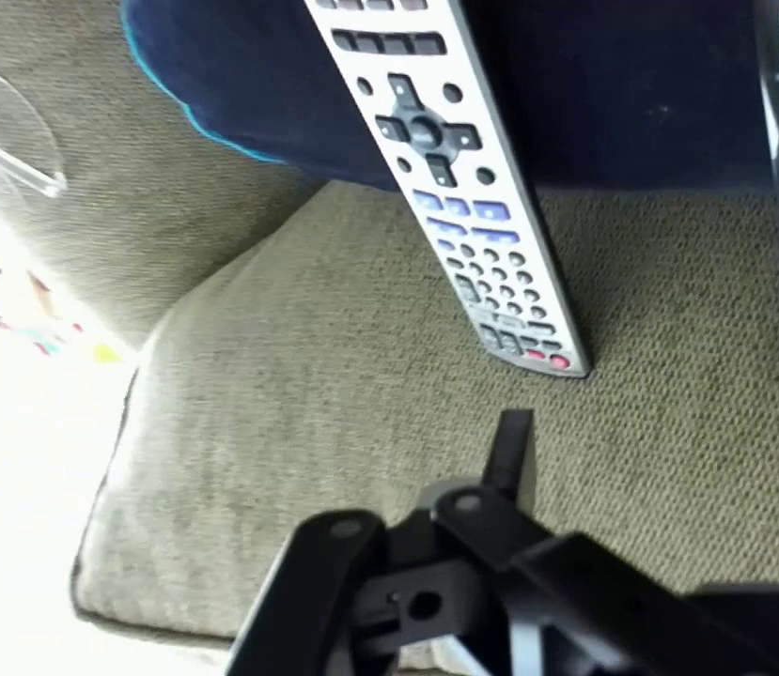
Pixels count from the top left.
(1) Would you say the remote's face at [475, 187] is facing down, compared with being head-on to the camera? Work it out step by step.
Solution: Normal (right, down, forward): (-0.49, 0.73, -0.47)
Result: yes
